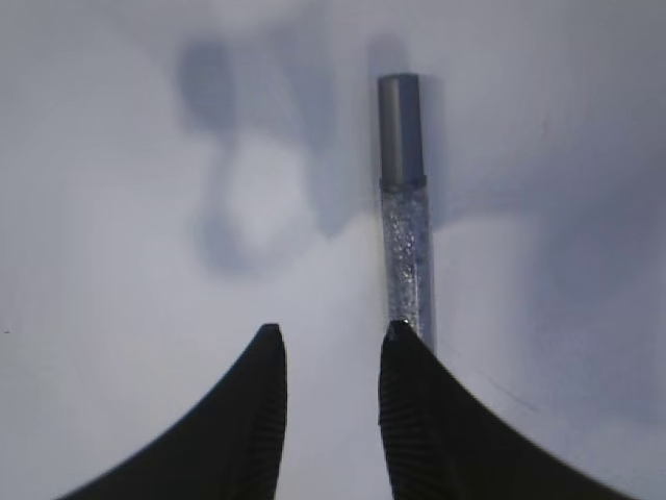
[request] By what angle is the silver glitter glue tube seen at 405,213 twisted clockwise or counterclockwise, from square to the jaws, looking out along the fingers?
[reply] counterclockwise by 6 degrees
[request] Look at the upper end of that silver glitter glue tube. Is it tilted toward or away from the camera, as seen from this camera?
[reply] toward the camera
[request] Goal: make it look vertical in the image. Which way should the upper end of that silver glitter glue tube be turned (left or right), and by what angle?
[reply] turn it right by 3 degrees
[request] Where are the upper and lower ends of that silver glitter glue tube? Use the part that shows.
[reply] 398,73 and 412,351
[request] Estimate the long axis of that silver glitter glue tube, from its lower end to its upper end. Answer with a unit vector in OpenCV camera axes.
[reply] x=-0.10, y=-0.92, z=-0.38
